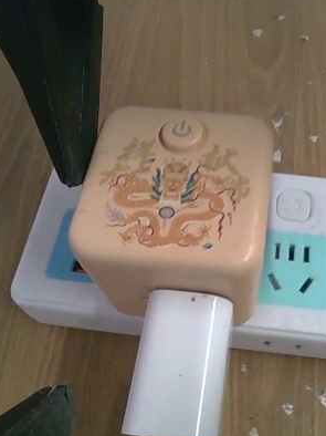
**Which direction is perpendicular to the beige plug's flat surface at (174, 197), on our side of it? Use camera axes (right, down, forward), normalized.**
[-0.14, -0.49, -0.86]

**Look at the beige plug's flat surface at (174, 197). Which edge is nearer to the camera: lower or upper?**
lower

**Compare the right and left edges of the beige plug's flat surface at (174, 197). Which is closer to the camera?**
right

